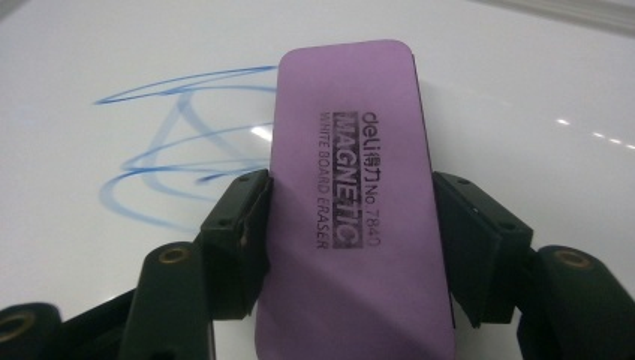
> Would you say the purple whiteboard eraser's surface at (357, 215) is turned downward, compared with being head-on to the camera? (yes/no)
no
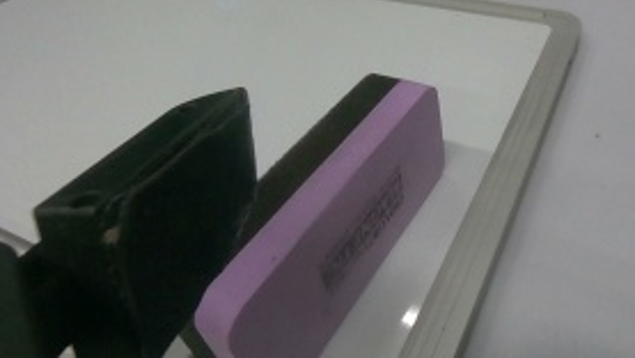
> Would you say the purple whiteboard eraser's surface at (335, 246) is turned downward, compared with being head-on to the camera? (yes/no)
yes
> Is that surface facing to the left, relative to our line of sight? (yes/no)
no
